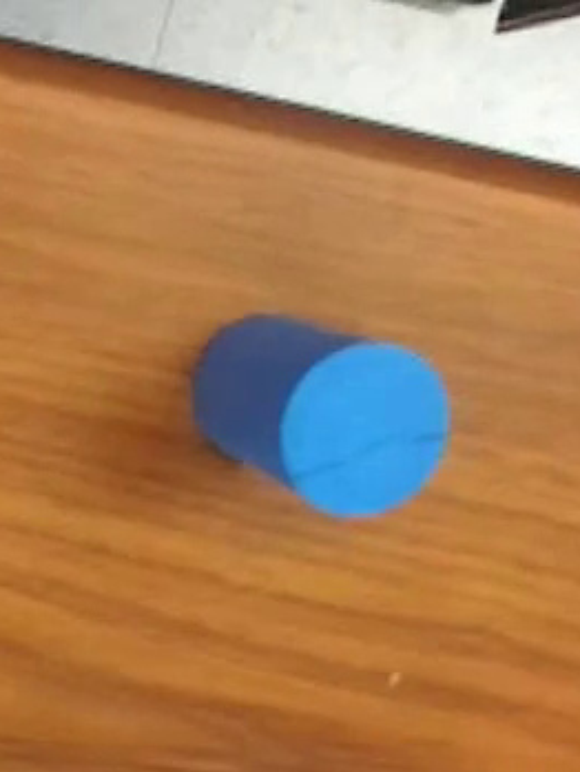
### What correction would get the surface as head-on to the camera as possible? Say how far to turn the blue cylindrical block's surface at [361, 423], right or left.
turn it 15° left

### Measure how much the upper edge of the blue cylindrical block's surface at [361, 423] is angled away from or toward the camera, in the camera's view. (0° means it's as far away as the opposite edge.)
8° toward the camera

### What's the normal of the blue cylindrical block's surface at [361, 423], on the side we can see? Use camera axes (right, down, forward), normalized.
(0.22, 0.11, -0.97)

